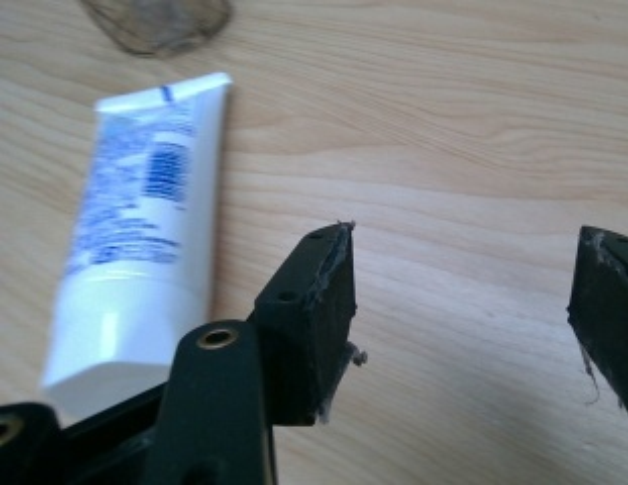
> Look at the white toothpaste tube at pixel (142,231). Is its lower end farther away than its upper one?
no
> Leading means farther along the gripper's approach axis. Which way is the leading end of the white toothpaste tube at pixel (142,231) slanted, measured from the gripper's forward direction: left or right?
left
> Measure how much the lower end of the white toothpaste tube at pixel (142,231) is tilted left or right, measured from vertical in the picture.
11° left
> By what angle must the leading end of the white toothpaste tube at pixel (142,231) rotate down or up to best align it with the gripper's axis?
turn it 31° down
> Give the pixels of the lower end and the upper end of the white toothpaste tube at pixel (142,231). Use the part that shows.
(107,416) and (177,56)
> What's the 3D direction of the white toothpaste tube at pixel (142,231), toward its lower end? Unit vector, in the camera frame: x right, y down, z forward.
x=0.11, y=0.72, z=-0.69
